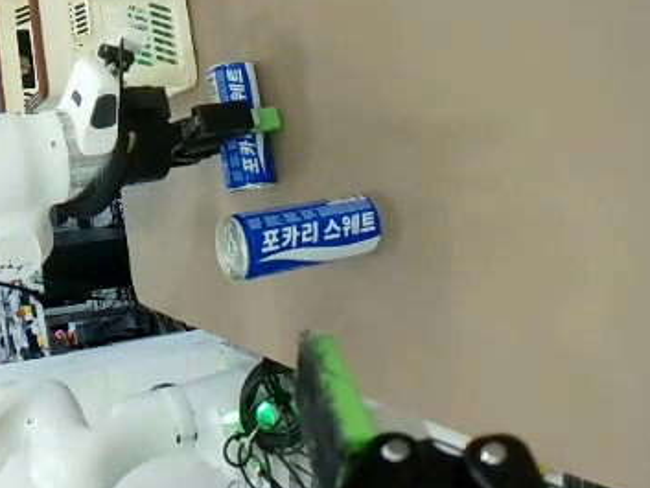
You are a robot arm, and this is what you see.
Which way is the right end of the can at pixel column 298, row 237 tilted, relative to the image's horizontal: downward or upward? Upward
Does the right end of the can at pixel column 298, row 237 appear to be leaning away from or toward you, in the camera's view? Away from me
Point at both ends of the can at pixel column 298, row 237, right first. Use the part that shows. column 380, row 224 and column 216, row 250
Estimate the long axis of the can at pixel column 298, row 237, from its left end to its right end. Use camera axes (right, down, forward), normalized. (0.87, -0.14, 0.46)
